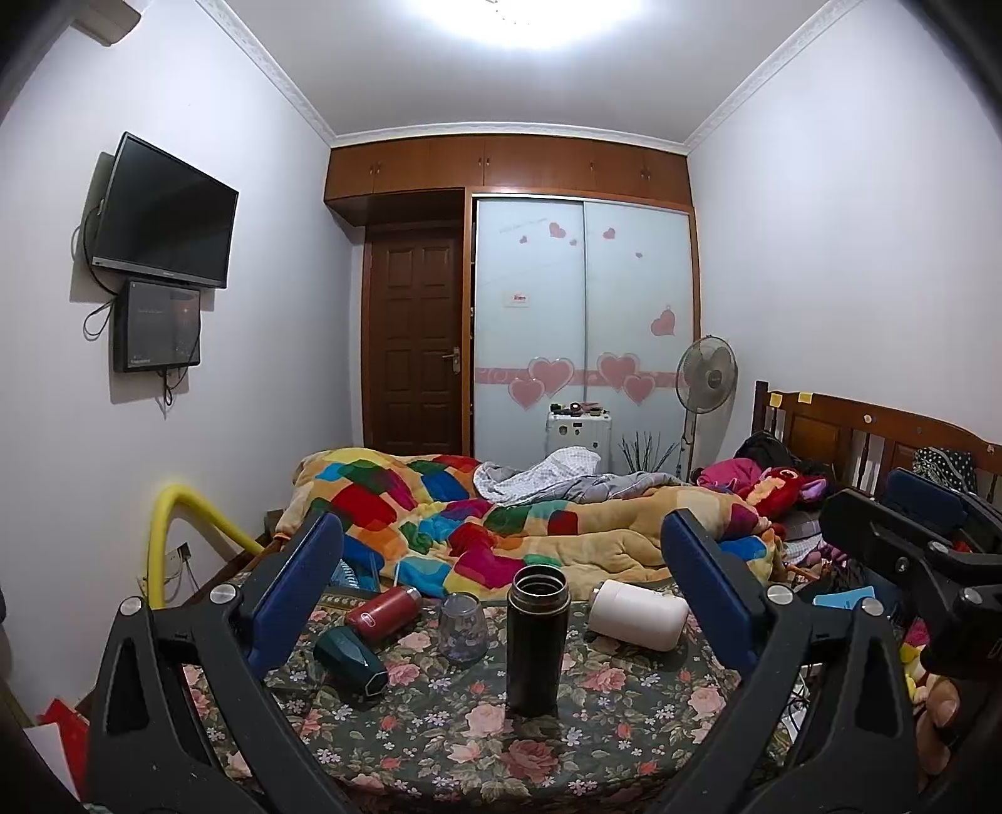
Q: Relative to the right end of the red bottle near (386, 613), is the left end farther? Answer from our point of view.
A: nope
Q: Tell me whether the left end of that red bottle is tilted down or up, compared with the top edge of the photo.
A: down
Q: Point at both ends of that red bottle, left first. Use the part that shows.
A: (352, 634) and (419, 592)
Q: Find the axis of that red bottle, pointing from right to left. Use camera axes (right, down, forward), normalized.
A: x=-0.54, y=0.14, z=-0.83
